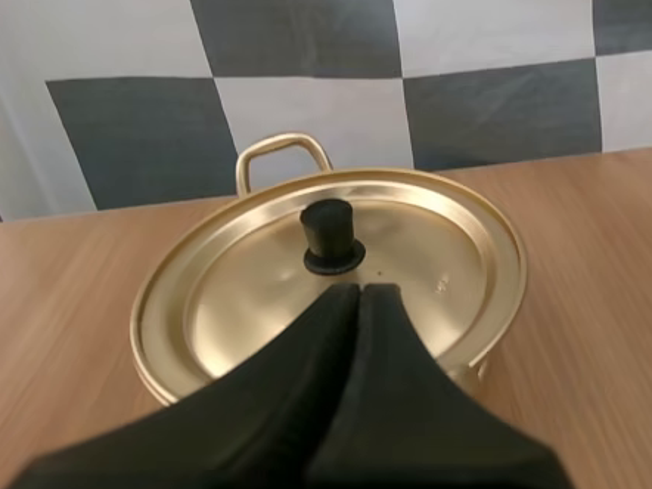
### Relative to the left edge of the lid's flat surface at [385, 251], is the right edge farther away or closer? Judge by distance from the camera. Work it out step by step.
Normal (right, down, forward): [-0.22, -0.79, -0.57]
Result: Closer

